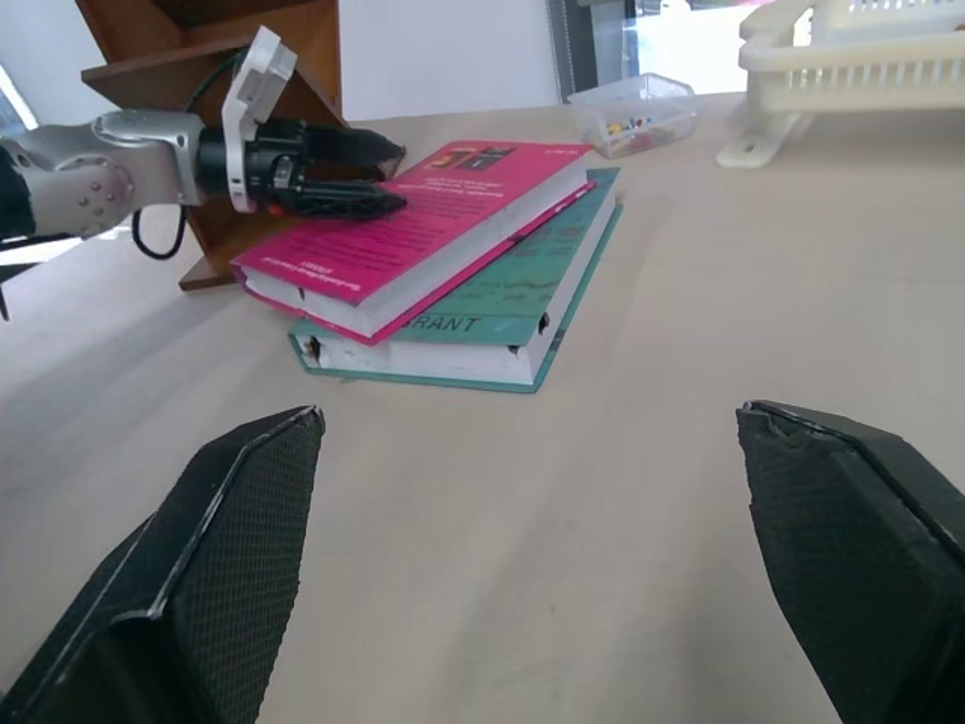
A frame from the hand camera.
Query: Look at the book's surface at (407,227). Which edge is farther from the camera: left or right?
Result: The left edge
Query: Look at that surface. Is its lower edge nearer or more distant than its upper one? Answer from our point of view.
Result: Nearer
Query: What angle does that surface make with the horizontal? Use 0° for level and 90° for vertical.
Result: 2 deg
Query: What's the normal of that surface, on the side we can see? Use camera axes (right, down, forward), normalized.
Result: x=-0.19, y=-0.78, z=-0.60
